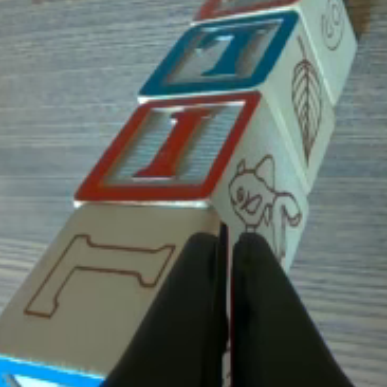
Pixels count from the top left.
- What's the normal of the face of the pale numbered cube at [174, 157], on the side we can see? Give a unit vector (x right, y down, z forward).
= x=-0.37, y=-0.72, z=-0.59
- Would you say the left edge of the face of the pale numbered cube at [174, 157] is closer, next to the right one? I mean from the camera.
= No.
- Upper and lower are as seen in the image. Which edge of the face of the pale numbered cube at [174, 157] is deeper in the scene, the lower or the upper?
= The upper edge.
